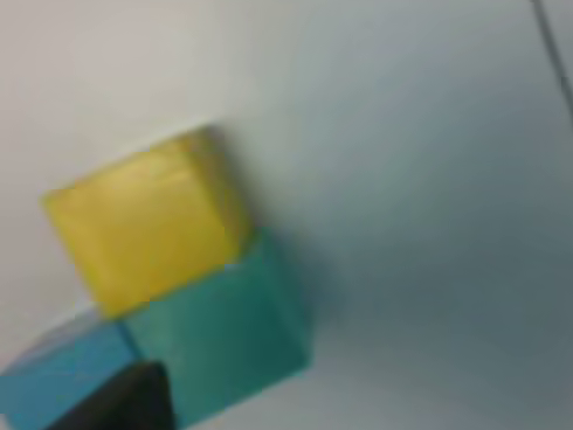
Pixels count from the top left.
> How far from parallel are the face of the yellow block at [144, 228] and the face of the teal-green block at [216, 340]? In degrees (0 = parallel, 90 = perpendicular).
3 degrees
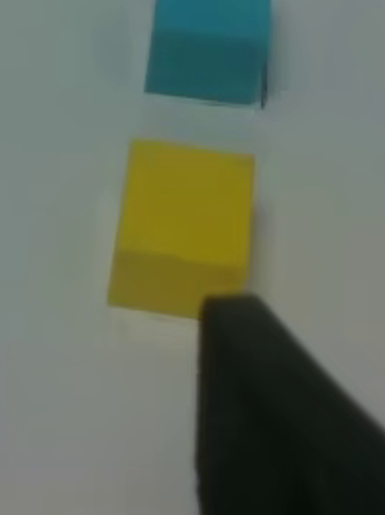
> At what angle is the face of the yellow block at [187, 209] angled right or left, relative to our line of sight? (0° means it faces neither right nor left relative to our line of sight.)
right by 7 degrees
